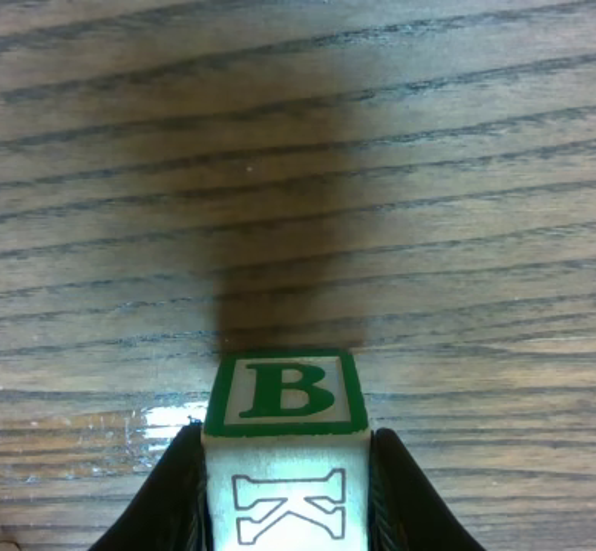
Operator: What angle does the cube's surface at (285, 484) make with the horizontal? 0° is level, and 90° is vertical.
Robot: 7 degrees
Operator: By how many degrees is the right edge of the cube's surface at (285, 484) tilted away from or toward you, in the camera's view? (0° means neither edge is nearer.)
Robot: 1 degree toward me
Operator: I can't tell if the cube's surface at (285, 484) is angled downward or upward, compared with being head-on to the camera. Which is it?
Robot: downward
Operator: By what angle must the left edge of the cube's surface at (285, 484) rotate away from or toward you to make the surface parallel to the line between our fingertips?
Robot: turn it 2 degrees away from me
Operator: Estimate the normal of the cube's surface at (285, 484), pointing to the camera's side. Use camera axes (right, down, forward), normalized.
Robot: x=0.01, y=0.23, z=-0.97
